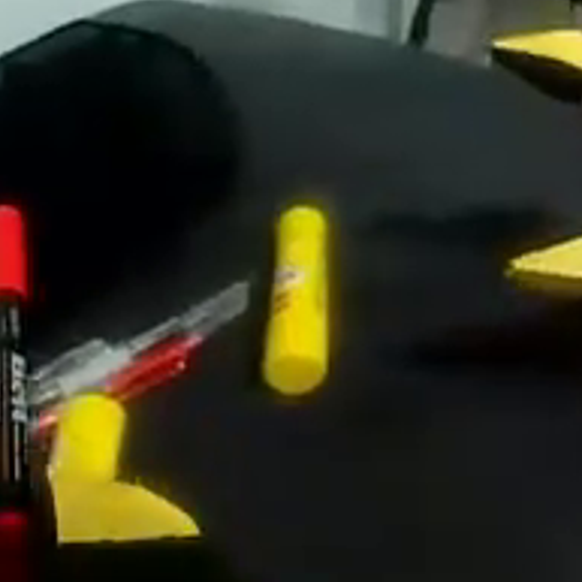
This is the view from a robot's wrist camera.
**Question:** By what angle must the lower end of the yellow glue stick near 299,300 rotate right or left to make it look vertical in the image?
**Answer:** Turn it right by 4 deg.

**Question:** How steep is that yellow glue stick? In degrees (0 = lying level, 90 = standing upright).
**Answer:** 2 deg.

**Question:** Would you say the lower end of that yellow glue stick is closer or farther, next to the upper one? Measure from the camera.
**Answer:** Closer.

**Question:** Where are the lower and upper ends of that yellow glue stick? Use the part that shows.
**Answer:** 291,393 and 303,206

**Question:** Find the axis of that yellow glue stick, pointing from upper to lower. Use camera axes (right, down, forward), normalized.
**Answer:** [-0.04, 0.71, -0.70]

